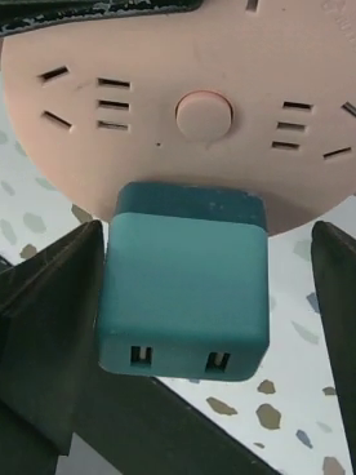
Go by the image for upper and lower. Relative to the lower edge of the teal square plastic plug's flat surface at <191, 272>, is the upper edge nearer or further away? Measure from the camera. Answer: Further away
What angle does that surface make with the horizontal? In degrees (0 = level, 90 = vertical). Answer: 65 deg
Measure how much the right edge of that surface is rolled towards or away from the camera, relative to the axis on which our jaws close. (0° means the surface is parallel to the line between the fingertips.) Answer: 7 deg away
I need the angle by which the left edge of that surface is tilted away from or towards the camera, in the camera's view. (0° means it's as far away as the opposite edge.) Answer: 5 deg towards
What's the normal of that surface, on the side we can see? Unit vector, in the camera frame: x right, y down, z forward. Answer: (0.06, -0.40, -0.91)
